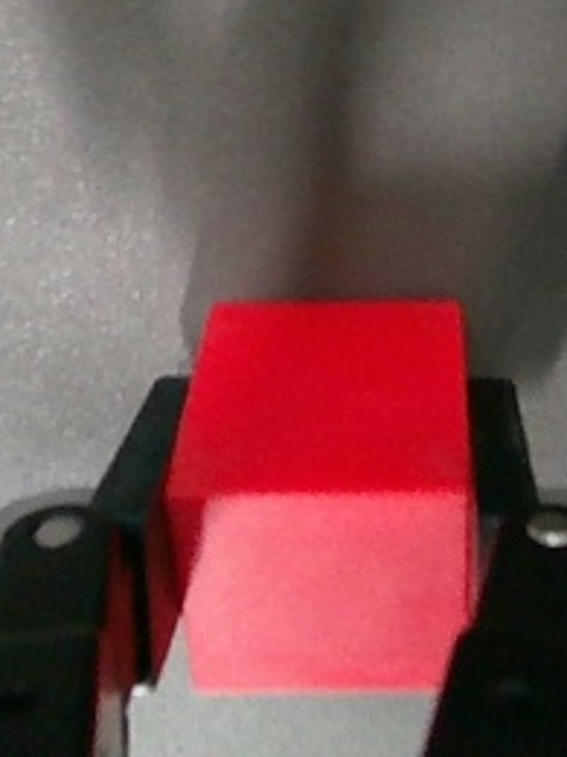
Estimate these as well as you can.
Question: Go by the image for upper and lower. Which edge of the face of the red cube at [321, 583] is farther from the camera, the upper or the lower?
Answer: The lower edge.

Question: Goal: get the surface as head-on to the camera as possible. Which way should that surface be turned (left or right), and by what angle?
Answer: Turn it right by 3°.

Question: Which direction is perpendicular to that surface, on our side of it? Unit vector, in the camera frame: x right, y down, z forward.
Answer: [-0.07, 0.58, -0.81]

